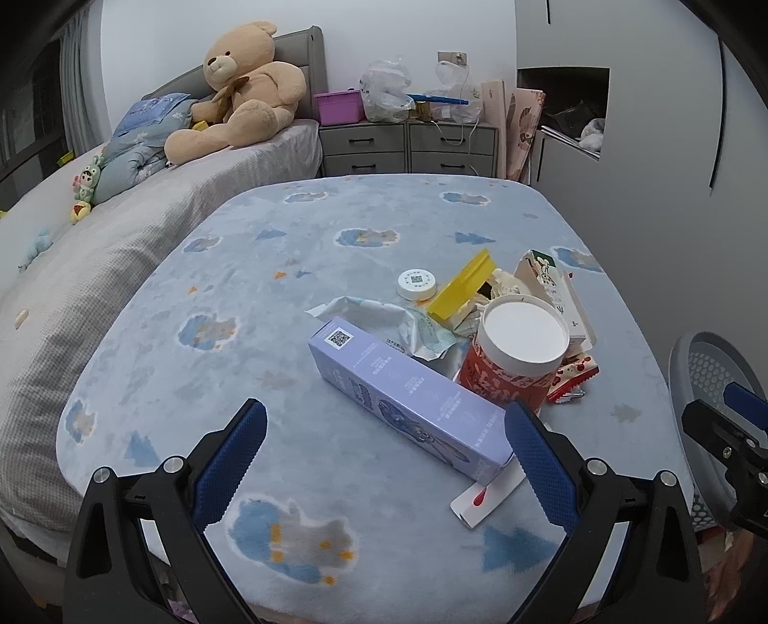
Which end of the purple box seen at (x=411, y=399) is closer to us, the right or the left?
Right.

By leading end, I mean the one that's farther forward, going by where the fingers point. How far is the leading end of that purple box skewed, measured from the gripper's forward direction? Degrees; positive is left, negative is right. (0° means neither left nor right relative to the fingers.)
53

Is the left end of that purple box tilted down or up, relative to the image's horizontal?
Up.

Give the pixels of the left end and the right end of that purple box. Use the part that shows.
(x=314, y=332) and (x=509, y=461)

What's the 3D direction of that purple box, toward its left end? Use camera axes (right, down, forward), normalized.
[-0.76, -0.42, 0.50]

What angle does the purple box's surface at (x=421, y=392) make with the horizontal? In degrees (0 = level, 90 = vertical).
2 degrees.

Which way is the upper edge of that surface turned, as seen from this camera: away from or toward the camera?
Away.

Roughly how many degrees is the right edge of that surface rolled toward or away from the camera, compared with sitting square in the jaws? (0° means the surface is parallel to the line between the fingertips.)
5 degrees toward.

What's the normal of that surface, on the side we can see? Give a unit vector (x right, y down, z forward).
[-0.09, -0.72, -0.69]

